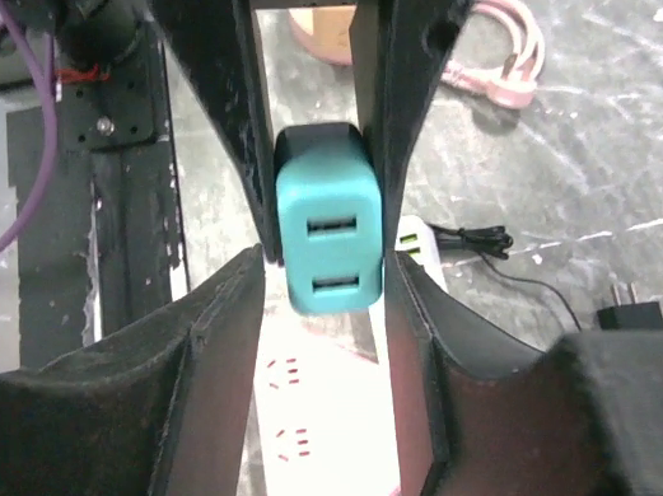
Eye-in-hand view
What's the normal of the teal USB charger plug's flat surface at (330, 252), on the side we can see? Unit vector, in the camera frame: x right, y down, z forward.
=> [0.07, 0.53, -0.85]
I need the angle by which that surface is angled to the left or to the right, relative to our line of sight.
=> 5 degrees to the right
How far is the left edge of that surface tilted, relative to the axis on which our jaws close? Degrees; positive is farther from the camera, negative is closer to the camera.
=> -6
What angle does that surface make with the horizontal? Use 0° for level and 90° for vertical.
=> 46 degrees
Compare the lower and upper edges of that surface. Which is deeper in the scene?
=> the lower edge
